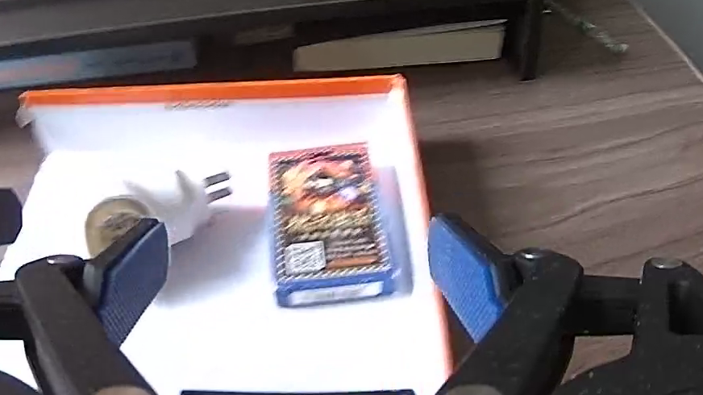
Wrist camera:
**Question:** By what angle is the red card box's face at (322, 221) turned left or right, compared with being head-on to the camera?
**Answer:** 3° left

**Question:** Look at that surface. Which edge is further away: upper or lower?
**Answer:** Upper

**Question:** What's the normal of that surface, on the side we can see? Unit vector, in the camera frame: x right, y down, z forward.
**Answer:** [0.00, -0.64, -0.76]

